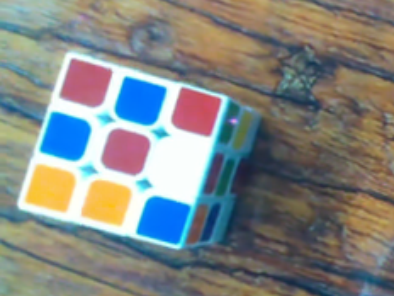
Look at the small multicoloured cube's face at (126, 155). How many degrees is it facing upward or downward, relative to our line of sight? upward by 3 degrees
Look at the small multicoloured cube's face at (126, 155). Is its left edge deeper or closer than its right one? deeper
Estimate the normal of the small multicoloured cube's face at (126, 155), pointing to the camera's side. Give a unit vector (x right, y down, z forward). [-0.27, -0.06, -0.96]
